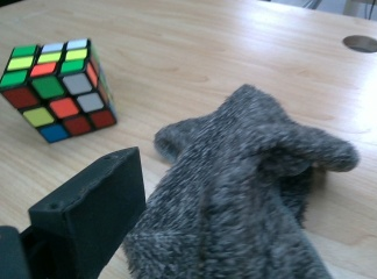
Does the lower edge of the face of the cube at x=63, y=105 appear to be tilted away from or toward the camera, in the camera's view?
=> away from the camera
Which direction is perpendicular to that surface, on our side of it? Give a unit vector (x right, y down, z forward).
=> x=0.25, y=0.70, z=-0.67
